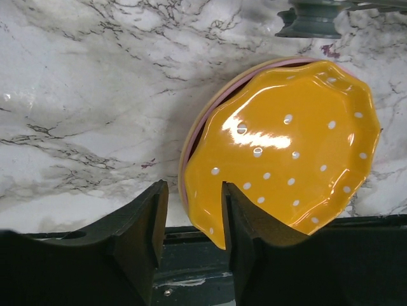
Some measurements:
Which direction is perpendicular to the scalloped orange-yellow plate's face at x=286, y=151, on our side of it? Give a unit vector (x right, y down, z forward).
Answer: [0.27, 0.44, -0.86]
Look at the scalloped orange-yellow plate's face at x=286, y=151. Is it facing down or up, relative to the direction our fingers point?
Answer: Up
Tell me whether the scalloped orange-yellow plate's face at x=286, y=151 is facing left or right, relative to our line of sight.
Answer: Right
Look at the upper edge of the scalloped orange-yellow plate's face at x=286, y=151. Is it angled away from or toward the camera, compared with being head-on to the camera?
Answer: Toward
